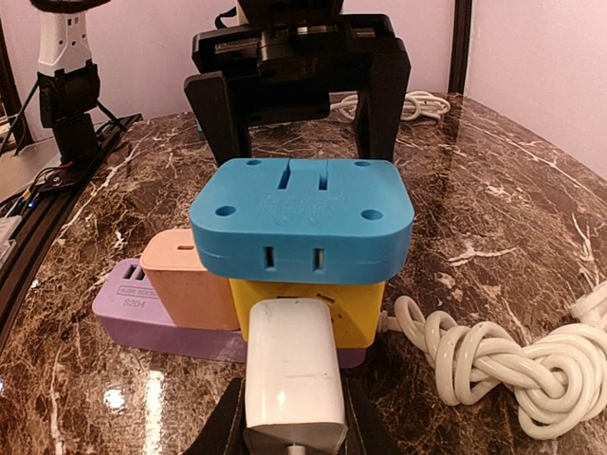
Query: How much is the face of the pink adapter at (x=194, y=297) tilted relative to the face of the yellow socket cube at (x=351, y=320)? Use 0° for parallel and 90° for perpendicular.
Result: 6°
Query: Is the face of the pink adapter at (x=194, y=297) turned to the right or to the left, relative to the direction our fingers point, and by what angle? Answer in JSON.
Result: {"direction": "left", "degrees": 3}
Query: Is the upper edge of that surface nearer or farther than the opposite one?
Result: Nearer
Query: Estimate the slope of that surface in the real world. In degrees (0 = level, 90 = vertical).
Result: 89°
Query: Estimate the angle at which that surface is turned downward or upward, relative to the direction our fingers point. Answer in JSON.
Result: {"direction": "down", "degrees": 11}
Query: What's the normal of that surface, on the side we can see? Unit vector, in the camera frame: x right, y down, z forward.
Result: x=-0.02, y=0.59, z=-0.81
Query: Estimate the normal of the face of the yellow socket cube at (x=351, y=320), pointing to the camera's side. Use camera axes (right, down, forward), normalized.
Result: x=0.07, y=0.55, z=-0.83
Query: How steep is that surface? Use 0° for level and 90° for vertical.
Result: 86°
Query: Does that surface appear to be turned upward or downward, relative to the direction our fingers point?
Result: Down
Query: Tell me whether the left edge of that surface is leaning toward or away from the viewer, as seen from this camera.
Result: Toward
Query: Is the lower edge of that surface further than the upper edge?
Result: Yes
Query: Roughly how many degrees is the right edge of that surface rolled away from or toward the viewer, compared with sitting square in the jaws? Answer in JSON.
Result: {"direction": "away", "degrees": 3}
